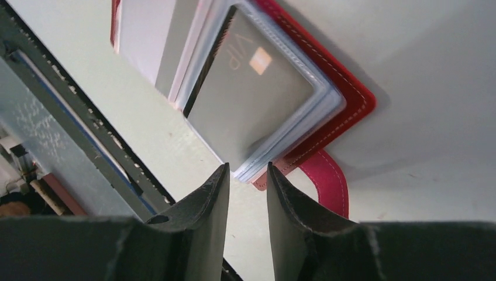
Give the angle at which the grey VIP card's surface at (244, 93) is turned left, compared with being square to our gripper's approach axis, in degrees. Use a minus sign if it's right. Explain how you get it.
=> Normal (right, down, forward): x=-0.60, y=0.45, z=-0.67
Fingers: x=0.00, y=-0.78, z=0.63
Result: 38
